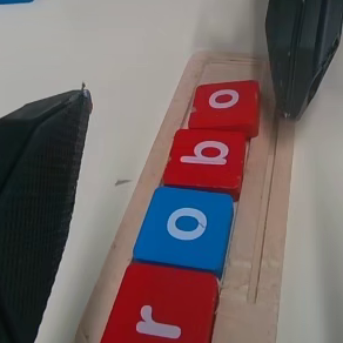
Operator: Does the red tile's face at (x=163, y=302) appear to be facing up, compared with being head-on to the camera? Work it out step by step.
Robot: Normal (right, down, forward): (-0.12, -0.65, -0.76)
Result: Yes.
